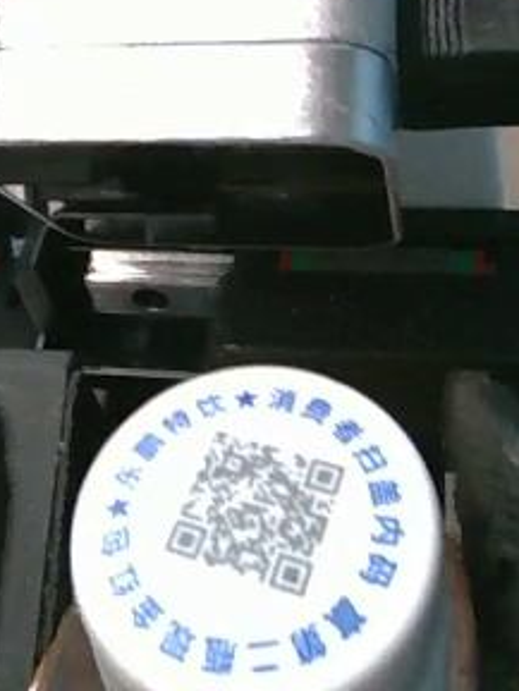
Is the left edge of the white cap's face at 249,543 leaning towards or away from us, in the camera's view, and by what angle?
Away from us by 6°

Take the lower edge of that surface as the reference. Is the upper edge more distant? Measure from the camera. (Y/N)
Y

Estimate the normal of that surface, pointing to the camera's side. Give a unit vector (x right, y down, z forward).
[-0.09, -0.48, -0.87]

